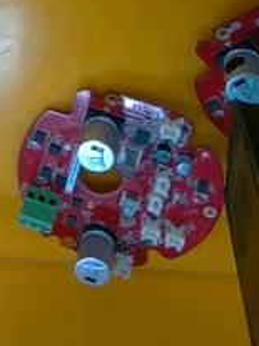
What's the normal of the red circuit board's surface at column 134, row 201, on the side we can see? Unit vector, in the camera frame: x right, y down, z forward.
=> (-0.14, 0.69, -0.71)
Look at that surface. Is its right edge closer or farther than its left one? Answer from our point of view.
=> Closer.
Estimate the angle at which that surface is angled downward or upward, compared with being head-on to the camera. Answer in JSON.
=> {"direction": "down", "degrees": 46}
